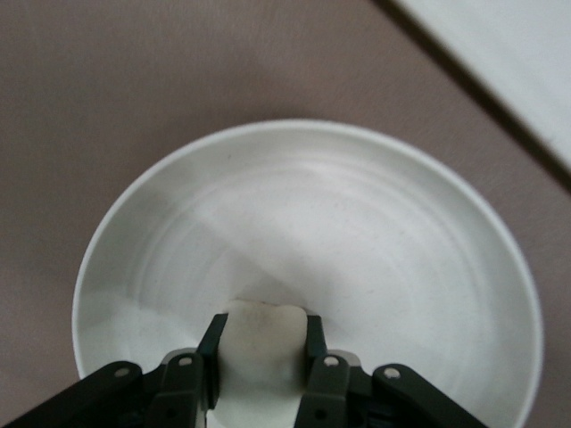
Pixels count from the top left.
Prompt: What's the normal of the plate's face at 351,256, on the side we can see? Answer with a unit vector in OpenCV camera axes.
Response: (-0.10, 0.25, -0.96)

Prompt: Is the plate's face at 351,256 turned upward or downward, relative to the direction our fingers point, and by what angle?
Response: 10° down

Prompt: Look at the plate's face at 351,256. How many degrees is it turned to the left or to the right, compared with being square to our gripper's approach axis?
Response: 5° left

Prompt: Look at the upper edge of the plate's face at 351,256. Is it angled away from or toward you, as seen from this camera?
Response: toward

